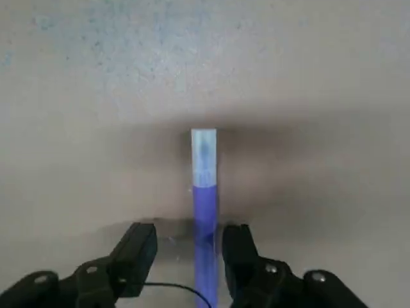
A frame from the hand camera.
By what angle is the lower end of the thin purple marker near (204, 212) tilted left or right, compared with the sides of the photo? Right by 1 degree
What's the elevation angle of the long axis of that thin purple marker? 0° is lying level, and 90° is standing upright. 2 degrees
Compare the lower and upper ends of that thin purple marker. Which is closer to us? Upper
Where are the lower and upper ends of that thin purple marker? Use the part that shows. (206, 307) and (204, 129)
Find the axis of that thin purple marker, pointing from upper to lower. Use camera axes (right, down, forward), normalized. (0.01, 0.99, 0.16)
